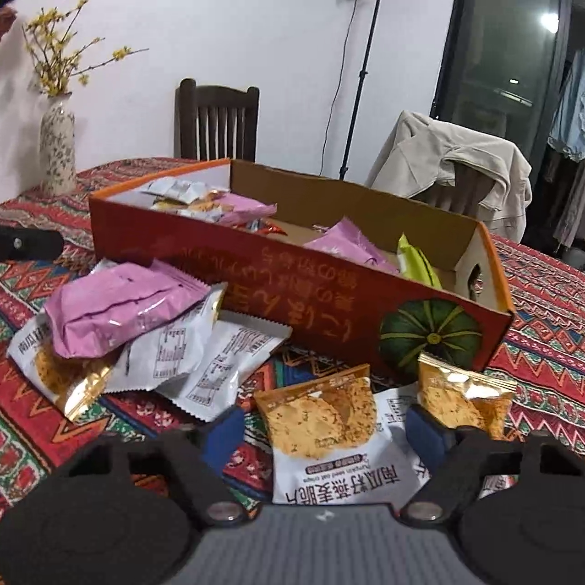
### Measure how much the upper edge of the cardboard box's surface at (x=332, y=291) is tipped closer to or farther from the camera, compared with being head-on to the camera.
Closer by 27 degrees.

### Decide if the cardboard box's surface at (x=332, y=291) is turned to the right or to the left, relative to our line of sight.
Left.

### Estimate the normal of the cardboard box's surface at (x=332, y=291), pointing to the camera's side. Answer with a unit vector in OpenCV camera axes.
(-0.40, 0.44, -0.80)

